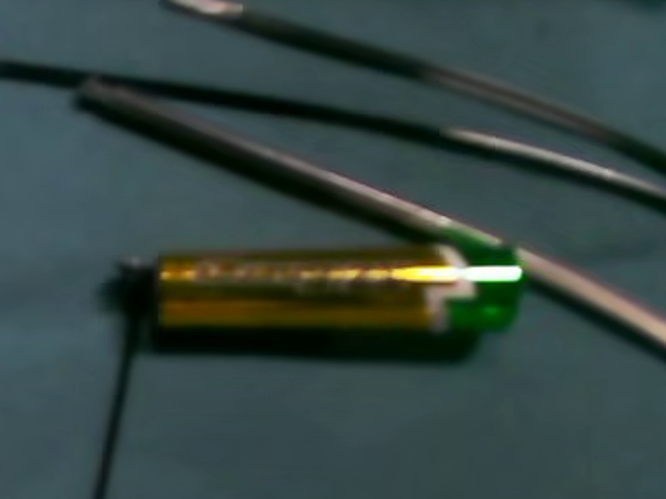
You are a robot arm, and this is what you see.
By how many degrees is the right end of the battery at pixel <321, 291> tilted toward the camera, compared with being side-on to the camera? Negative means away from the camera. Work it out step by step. Ends: right <523, 285>; left <151, 296>
Axis, left to right (right, down, forward): [0.99, 0.00, 0.15]
Result: -8
